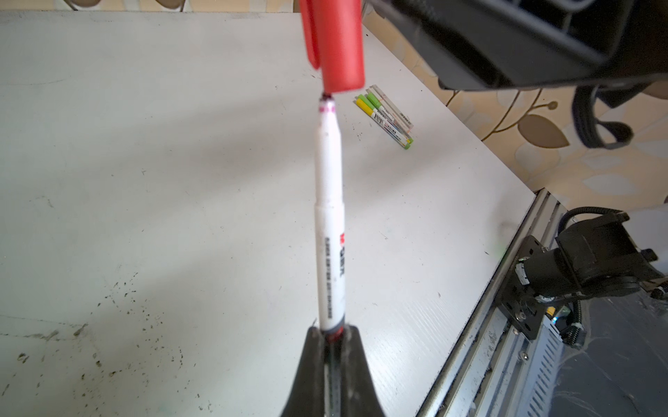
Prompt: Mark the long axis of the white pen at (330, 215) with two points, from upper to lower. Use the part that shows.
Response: (329, 93) and (331, 341)

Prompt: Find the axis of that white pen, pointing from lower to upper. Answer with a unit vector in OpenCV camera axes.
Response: (-0.01, -0.96, -0.26)

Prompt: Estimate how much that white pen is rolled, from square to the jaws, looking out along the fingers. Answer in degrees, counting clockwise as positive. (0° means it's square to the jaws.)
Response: 0

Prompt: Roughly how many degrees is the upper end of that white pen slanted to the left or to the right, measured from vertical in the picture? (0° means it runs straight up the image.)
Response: 1 degree left.

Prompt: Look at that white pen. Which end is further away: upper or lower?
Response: Lower.

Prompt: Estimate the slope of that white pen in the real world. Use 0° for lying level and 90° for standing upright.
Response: 44 degrees.

